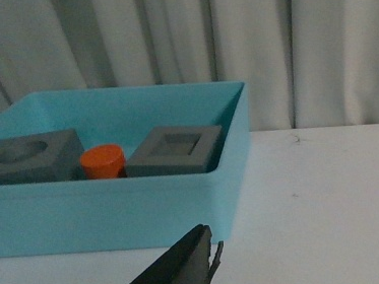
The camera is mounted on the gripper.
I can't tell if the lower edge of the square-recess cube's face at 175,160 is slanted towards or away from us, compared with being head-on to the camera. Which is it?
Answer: towards
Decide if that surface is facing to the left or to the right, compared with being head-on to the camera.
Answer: left
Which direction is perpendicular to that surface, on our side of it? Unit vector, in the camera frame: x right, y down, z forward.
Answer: (-0.19, -0.85, -0.50)
